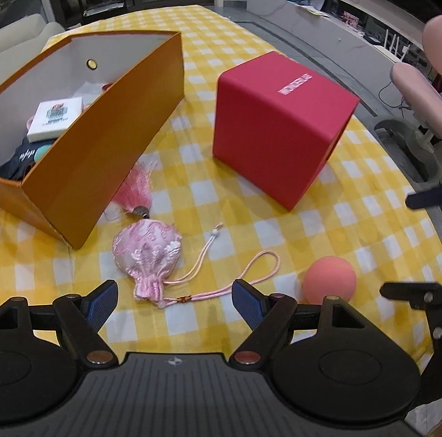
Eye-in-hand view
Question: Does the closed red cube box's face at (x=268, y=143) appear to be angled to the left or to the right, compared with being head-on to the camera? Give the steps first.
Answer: Normal (right, down, forward): x=-0.63, y=0.64, z=-0.44
Result: Left

